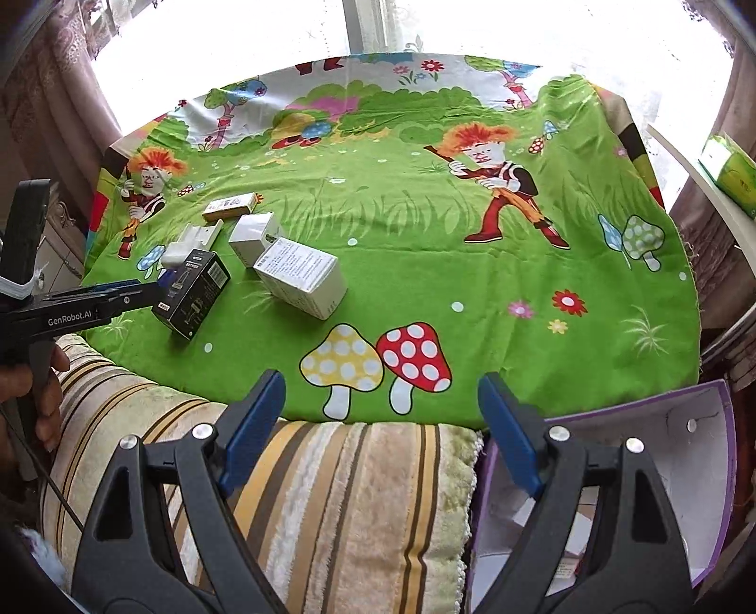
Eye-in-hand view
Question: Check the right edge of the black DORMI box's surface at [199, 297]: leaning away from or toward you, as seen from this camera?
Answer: Away.

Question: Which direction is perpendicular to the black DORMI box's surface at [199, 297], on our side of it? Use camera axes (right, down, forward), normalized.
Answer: (0.93, 0.22, -0.28)

